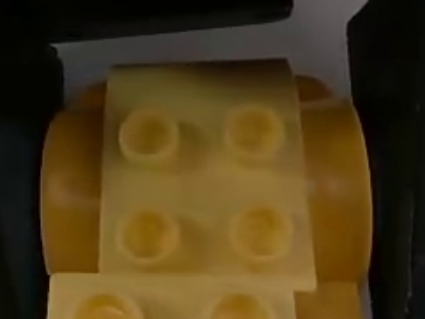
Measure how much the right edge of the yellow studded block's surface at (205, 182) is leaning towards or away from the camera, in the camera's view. 2 degrees away
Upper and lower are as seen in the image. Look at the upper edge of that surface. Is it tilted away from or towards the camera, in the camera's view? away
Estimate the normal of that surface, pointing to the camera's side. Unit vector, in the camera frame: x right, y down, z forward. (0.05, -0.43, -0.90)
